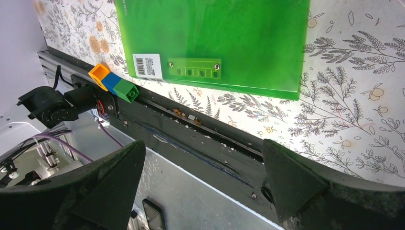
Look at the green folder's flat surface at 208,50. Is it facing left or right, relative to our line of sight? Left
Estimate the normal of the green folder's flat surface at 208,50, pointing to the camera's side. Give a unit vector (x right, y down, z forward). (-0.54, 0.31, -0.78)
